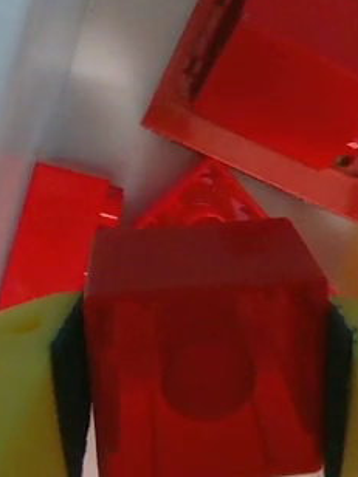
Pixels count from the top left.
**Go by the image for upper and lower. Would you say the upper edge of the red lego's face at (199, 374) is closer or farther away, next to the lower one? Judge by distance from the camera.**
Closer.

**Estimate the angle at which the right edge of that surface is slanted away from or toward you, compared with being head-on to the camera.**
6 degrees away from me.

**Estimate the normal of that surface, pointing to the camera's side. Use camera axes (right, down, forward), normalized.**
(0.07, 0.27, -0.96)

